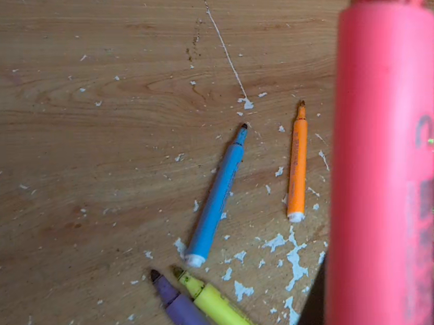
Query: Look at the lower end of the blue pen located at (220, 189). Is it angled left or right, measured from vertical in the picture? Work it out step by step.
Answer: Ends: lower (191, 266); upper (246, 123)
Result: left
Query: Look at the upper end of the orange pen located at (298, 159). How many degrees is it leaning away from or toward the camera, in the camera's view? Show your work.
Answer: Ends: upper (301, 101); lower (295, 222)
Axis, lower to upper (right, down, forward): x=0.14, y=-0.91, z=0.39
Result: 25 degrees away from the camera
